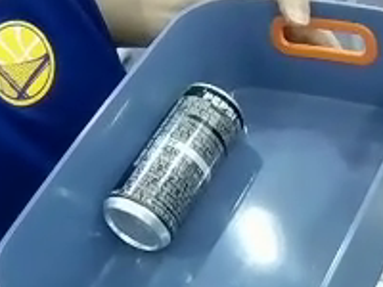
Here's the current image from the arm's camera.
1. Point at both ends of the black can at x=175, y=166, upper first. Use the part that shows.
x=226, y=92 and x=124, y=241
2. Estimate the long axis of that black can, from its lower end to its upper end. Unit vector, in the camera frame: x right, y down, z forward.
(0.50, -0.73, 0.47)
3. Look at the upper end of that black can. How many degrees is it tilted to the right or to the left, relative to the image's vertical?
right by 35°
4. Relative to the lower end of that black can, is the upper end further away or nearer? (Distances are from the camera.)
further away
